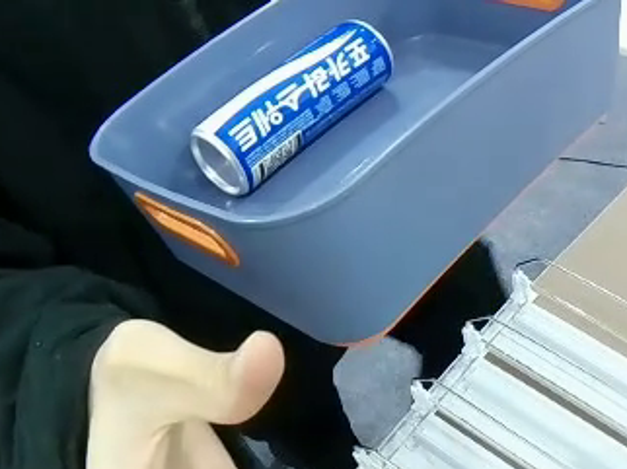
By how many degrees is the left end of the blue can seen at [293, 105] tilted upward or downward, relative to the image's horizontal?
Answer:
36 deg down.
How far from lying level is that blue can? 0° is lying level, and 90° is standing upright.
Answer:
4 deg.
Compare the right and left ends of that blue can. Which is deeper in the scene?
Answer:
Right.
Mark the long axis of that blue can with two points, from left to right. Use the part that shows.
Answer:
[204, 174] and [386, 42]
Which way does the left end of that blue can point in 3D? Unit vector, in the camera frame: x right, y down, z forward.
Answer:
x=-0.69, y=0.61, z=-0.38
